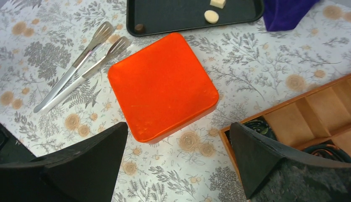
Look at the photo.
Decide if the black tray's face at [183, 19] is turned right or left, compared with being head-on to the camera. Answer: Left.
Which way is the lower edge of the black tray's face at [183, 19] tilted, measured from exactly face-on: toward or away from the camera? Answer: Toward the camera.
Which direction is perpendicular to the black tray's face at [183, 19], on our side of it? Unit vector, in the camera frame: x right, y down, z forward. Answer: (-0.16, -0.27, -0.95)
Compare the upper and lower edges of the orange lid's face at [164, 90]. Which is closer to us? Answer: The lower edge.
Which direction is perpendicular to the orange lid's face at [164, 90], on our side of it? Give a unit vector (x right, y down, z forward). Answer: (-0.15, -0.25, -0.96)
